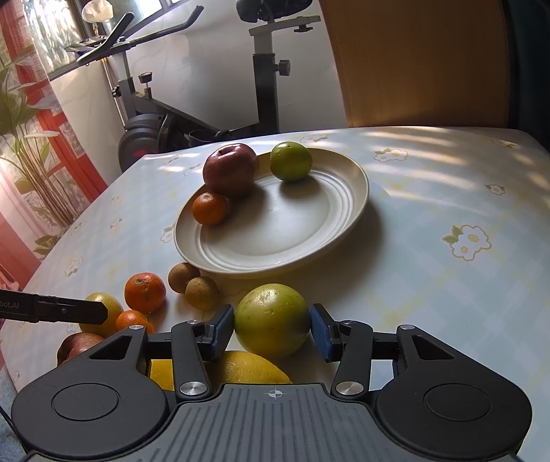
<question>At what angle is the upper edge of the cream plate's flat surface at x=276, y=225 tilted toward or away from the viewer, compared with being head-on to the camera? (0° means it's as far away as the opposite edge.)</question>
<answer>50° away from the viewer.</answer>
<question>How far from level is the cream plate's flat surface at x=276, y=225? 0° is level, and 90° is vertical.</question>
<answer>1°.</answer>
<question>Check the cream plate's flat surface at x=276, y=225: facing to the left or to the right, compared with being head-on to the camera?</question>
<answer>To the left.</answer>
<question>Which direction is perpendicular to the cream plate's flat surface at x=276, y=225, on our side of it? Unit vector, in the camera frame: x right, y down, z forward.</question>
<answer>x=-0.28, y=-0.72, z=-0.63</answer>
